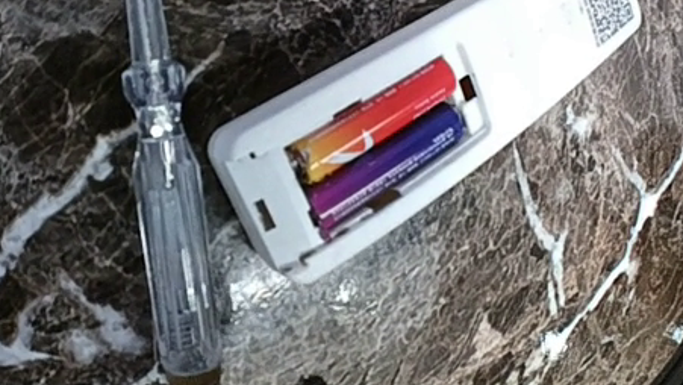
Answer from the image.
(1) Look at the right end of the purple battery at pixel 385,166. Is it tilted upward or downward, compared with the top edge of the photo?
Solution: Up
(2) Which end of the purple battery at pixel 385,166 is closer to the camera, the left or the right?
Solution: Left
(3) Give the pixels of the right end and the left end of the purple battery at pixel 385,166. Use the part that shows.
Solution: 459,114 and 309,215
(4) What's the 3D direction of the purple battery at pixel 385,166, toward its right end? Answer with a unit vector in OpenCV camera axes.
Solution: x=0.80, y=-0.50, z=0.32
